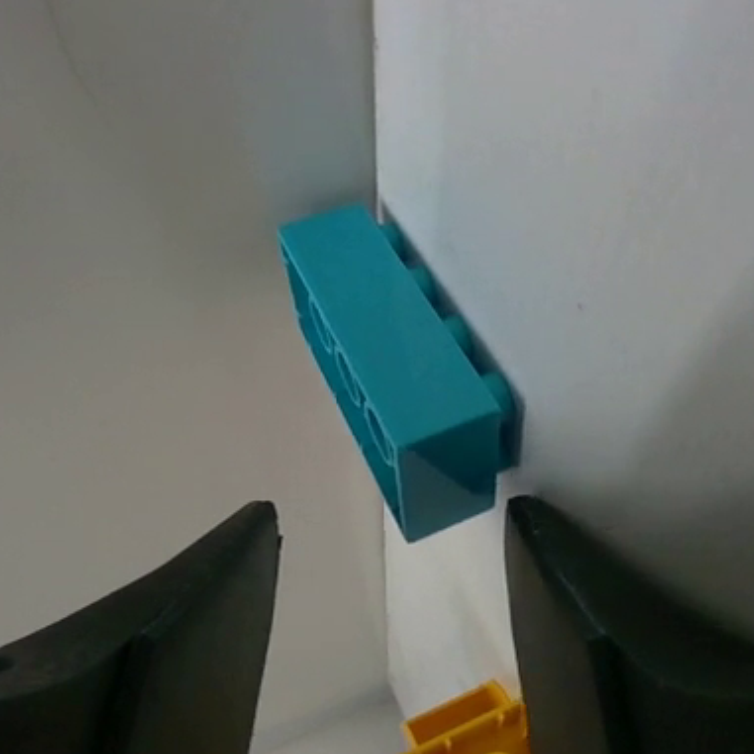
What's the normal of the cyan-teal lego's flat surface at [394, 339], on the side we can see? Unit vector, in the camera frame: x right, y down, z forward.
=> x=-0.08, y=-0.65, z=-0.76
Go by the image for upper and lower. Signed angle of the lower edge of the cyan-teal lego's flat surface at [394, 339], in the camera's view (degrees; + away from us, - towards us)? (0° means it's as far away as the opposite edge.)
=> -43
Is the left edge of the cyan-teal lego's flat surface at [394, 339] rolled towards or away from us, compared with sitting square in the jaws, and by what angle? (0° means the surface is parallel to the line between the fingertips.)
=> Away by 1°
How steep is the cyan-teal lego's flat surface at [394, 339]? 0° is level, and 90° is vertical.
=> 90°
